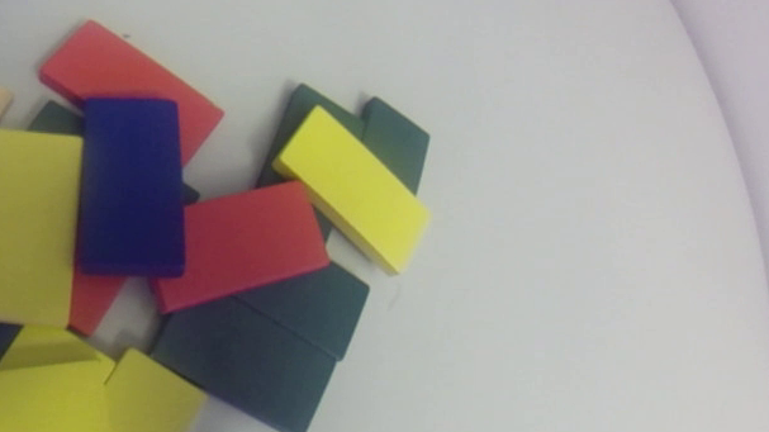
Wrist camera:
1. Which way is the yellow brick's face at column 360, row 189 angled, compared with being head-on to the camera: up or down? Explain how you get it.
Normal (right, down, forward): (0.55, -0.25, -0.80)
Result: up
